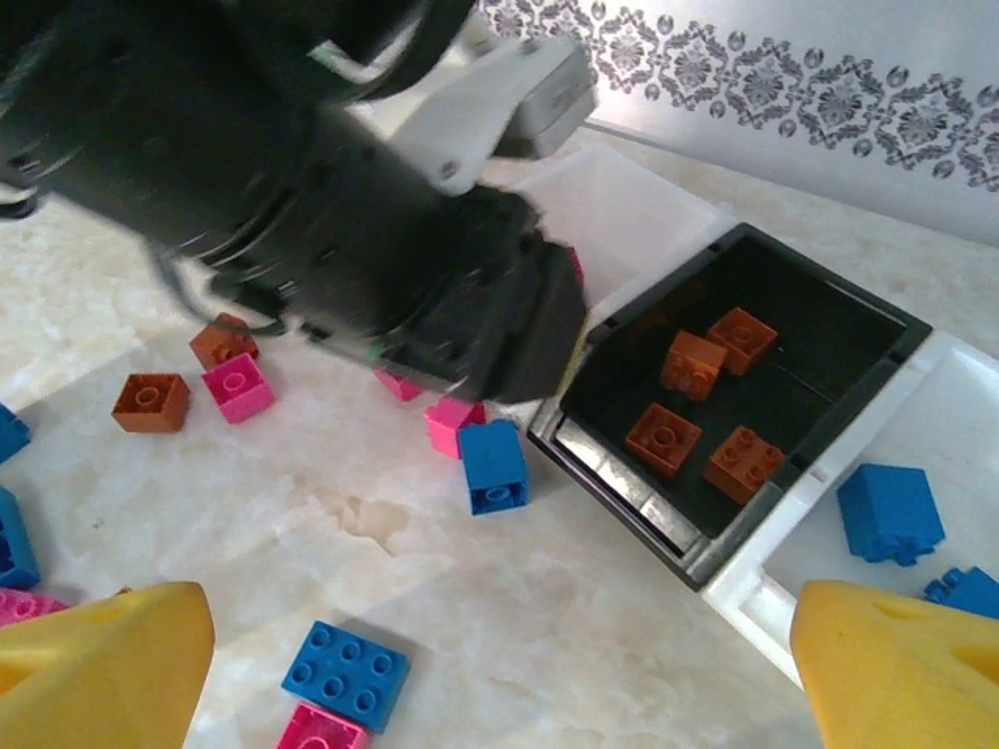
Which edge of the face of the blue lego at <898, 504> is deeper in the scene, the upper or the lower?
the upper edge
